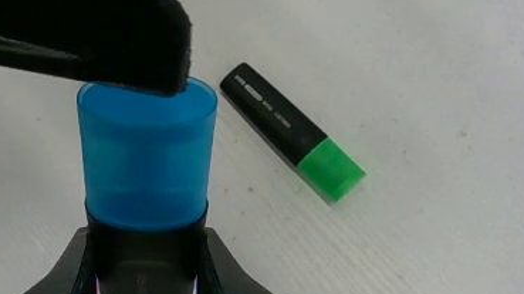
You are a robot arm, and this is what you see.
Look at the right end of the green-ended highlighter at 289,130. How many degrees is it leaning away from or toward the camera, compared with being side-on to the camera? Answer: 11 degrees toward
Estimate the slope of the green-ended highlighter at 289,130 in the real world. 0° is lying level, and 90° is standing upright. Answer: 3 degrees
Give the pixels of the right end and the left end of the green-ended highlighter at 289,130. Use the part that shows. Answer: 350,190 and 230,73
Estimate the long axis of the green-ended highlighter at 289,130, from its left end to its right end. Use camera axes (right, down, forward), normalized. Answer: (0.68, 0.70, -0.20)
